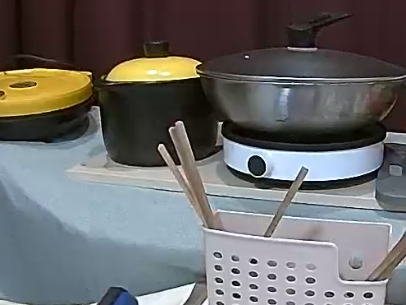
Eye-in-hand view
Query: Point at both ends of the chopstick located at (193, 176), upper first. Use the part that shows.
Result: (174, 122) and (214, 230)
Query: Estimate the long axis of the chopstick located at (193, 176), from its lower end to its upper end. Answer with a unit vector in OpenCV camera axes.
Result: [-0.33, -0.93, -0.16]
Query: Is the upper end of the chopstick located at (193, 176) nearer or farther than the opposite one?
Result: Nearer
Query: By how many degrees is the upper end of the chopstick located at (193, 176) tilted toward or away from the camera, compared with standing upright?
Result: Away from the camera by 4°
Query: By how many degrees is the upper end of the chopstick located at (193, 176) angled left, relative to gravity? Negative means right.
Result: 18
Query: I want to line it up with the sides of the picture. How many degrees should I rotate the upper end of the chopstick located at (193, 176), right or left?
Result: Turn it right by 20°
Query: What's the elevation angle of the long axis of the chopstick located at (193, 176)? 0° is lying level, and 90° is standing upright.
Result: 71°
